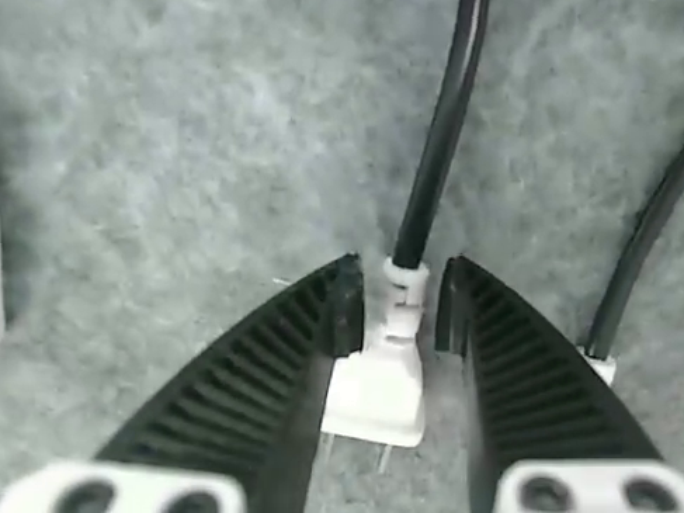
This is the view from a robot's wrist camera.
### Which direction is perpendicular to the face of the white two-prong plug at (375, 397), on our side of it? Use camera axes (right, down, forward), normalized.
x=-0.13, y=0.55, z=-0.83

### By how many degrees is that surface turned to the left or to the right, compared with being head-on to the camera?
To the left by 6 degrees.

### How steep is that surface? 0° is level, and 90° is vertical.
5 degrees.

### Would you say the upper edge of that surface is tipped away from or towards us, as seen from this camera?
Towards us.

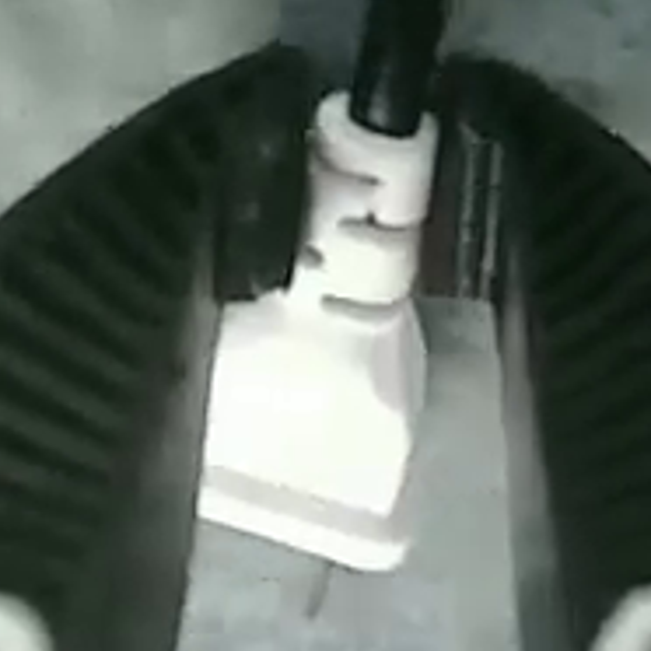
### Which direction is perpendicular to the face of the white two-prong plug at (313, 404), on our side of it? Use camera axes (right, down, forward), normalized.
x=-0.07, y=0.75, z=-0.66

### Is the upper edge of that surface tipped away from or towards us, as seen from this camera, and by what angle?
Towards us by 51 degrees.

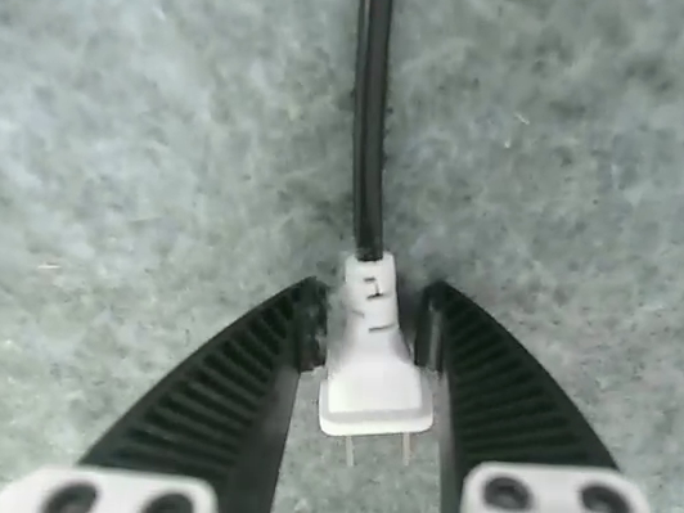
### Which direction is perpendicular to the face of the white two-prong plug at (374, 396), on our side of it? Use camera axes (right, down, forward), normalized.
x=-0.06, y=0.16, z=-0.99

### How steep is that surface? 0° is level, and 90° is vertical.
24 degrees.

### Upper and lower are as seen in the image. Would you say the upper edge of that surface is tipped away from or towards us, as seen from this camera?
Towards us.

